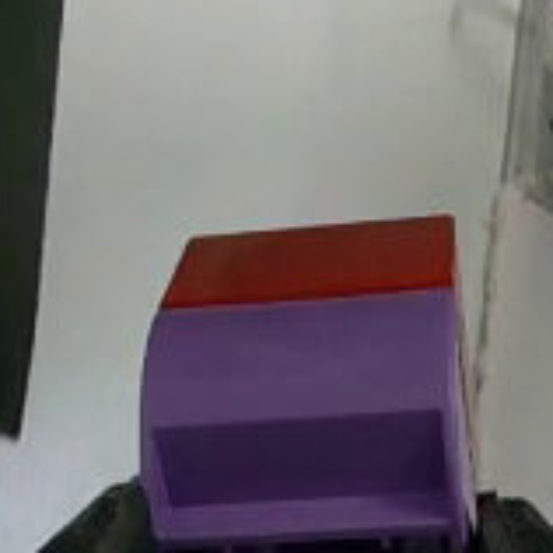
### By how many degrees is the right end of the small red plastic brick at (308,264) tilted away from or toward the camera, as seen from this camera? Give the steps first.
Ends: right (456,251); left (159,277)
Axis, left to right (right, down, forward): (0.99, -0.09, -0.12)
Result: toward by 5°

